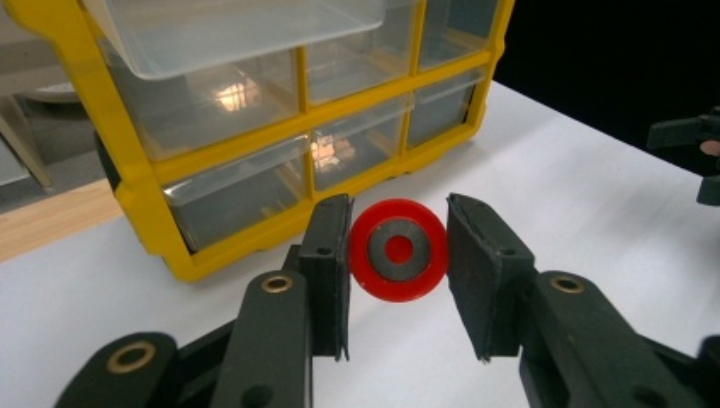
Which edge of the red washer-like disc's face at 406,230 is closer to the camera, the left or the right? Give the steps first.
Normal (right, down, forward): x=0.07, y=-0.03, z=-1.00
Result: The left edge
